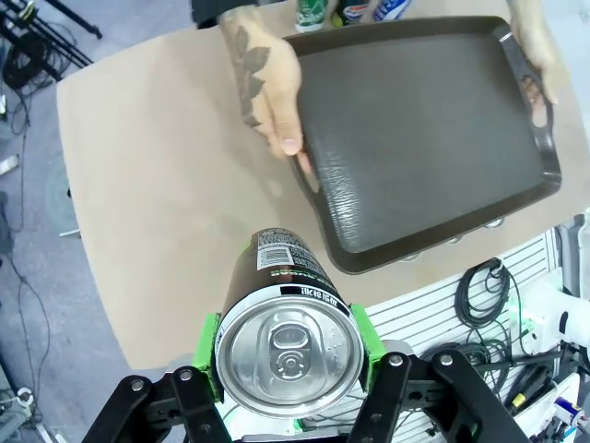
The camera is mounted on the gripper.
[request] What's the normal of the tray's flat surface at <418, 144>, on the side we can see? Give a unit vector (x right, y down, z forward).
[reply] x=0.06, y=0.01, z=-1.00
